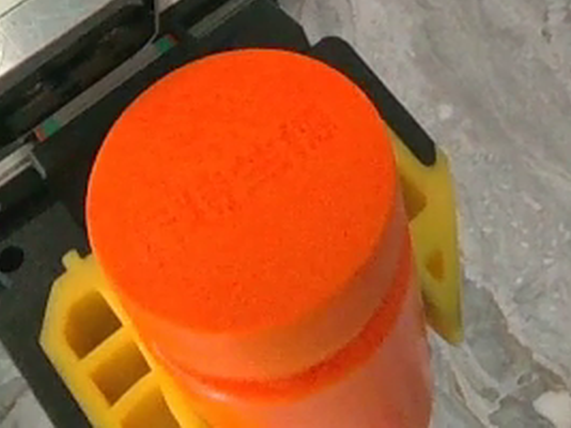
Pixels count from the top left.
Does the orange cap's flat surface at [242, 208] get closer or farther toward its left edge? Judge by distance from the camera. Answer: farther
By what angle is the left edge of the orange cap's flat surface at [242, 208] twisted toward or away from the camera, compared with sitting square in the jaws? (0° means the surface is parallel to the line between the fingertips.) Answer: away by 7 deg
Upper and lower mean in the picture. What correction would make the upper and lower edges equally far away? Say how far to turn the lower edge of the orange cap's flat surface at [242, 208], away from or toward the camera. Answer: turn it away from the camera by 28 deg
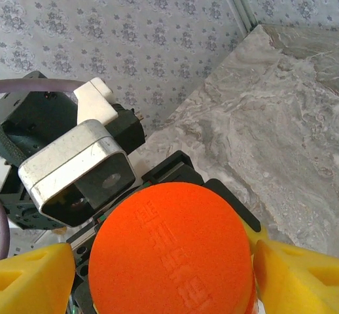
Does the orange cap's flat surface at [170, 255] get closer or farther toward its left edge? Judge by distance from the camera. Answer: farther
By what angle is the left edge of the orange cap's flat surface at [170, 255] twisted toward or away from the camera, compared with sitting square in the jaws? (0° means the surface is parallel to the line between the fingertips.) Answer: away by 12 deg
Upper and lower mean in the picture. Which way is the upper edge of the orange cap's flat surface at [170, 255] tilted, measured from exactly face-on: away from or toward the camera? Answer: away
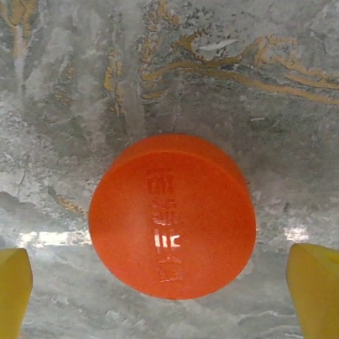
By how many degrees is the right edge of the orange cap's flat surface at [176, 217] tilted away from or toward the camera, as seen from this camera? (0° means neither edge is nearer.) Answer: toward by 4 deg
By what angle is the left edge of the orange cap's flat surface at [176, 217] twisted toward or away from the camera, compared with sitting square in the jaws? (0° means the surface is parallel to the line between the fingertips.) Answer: away by 7 deg
